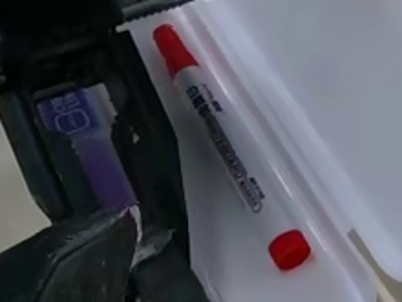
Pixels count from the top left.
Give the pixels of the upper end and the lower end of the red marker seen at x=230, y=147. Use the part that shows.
x=162, y=24 and x=297, y=267

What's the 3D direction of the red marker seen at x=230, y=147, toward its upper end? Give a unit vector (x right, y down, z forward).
[-0.40, -0.76, 0.51]

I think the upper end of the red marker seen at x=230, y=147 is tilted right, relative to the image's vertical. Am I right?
No.

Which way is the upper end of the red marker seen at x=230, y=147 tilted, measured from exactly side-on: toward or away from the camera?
Away.

